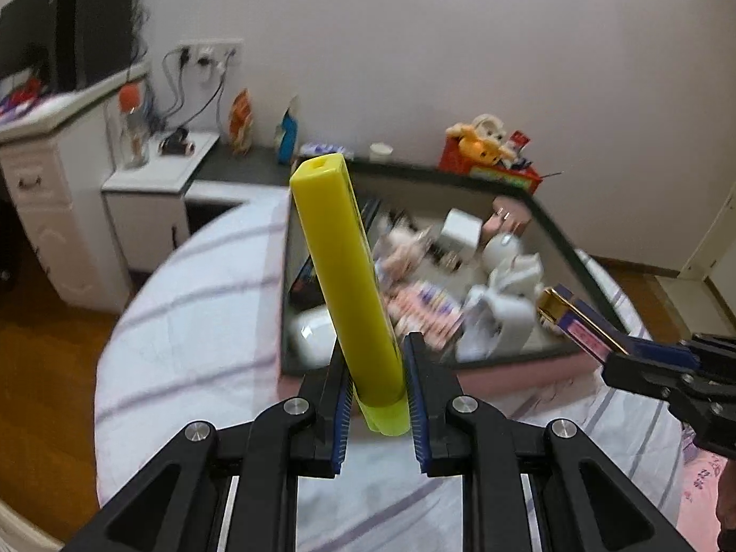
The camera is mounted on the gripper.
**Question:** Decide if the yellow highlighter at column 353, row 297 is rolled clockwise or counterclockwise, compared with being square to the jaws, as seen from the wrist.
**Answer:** counterclockwise

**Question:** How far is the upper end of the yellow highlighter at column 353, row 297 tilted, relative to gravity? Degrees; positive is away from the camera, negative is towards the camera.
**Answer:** 20

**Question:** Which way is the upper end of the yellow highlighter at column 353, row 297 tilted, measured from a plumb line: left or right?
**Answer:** left

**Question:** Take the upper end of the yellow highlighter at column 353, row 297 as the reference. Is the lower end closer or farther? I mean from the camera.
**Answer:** farther

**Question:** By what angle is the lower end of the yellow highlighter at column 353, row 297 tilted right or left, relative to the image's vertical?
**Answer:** right by 15°

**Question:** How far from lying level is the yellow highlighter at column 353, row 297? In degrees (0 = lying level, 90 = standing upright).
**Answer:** 56°

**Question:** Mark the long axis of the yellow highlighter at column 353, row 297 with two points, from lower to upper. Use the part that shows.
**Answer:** column 394, row 436 and column 316, row 157

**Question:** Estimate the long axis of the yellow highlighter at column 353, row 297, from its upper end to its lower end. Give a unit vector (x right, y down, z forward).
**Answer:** [0.23, 0.91, 0.35]

